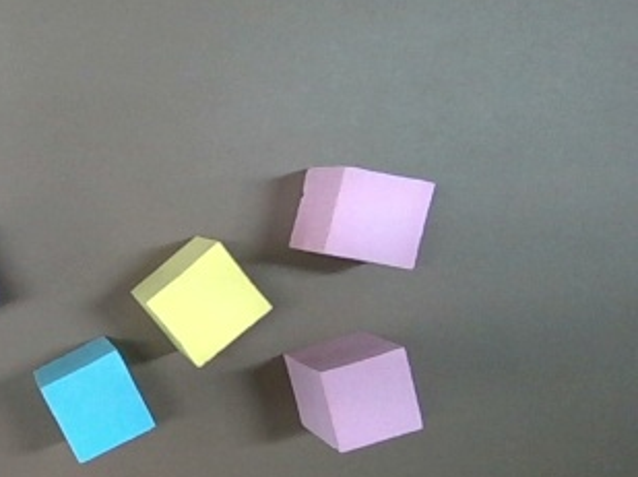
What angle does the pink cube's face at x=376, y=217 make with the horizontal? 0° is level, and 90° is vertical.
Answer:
1°
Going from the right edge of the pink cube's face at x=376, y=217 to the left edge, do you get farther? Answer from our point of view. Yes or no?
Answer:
no
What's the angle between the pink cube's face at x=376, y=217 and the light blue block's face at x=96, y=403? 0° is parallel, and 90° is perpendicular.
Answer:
2°
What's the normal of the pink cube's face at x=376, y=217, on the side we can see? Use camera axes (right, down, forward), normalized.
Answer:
x=0.38, y=0.06, z=-0.92
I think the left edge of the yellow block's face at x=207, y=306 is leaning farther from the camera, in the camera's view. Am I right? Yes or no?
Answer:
no
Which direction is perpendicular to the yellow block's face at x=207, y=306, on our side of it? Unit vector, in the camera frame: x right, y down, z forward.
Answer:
x=0.38, y=0.06, z=-0.92
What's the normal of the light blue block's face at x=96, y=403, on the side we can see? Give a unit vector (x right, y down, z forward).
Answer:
x=0.40, y=0.05, z=-0.91
